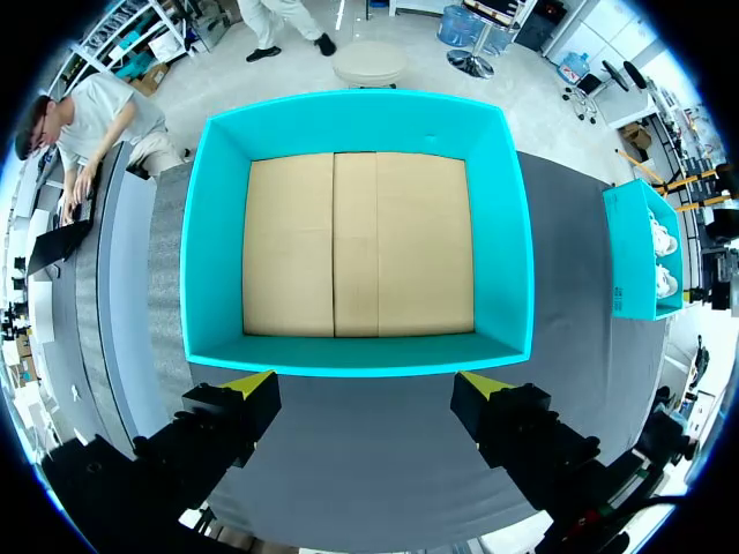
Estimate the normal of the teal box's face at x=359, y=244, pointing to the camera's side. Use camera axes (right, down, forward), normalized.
x=0.02, y=-0.03, z=-1.00
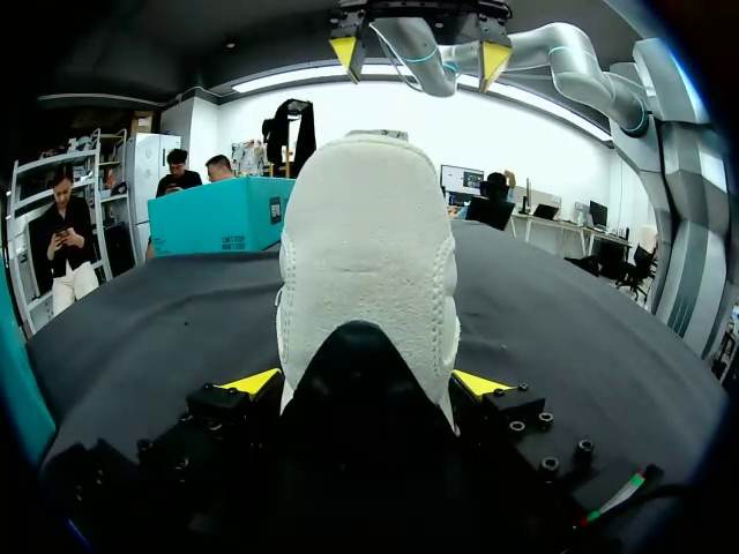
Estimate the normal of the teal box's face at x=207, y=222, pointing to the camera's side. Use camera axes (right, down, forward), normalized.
x=-0.05, y=0.36, z=-0.93
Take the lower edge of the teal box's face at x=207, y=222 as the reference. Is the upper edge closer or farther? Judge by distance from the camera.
Closer
